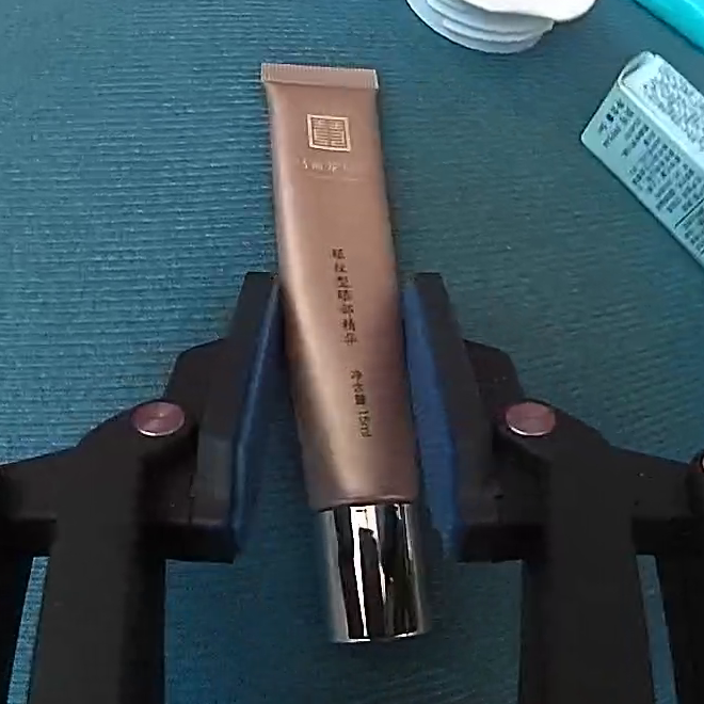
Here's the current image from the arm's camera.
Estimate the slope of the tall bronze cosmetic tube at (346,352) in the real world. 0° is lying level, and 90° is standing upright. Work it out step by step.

Ends: upper (311,59); lower (383,640)
Axis, lower to upper (right, down, forward): (-0.12, -0.94, 0.32)
Up: (0.21, -0.32, -0.92)
Result: 1°

